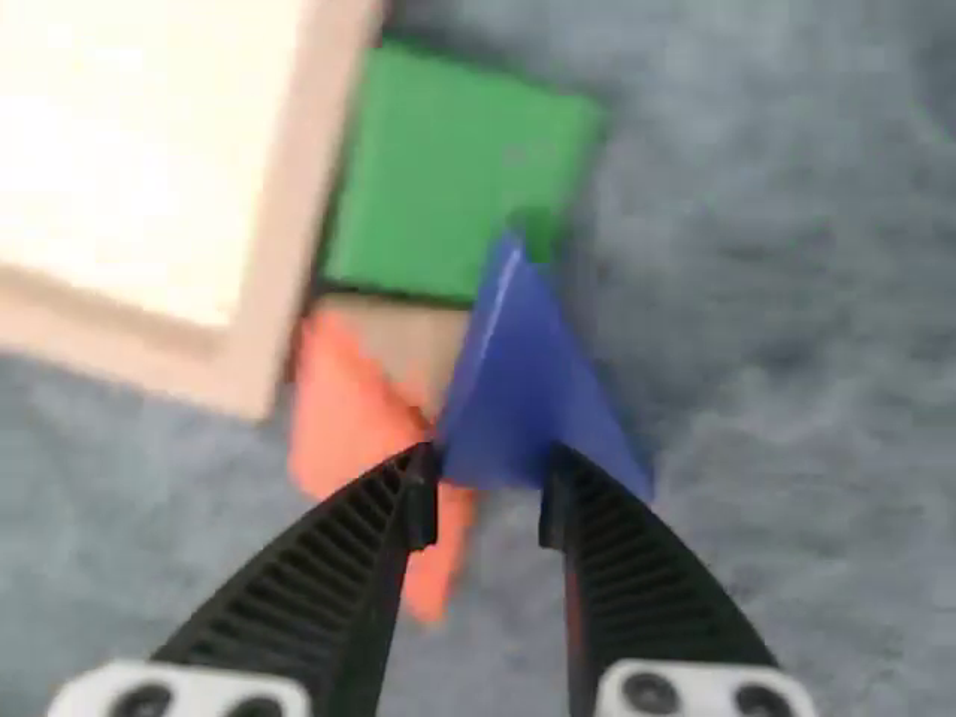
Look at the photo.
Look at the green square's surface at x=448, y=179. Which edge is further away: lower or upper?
lower

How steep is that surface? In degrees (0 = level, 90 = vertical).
3°

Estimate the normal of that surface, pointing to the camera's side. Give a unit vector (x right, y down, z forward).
(0.02, 0.49, -0.87)

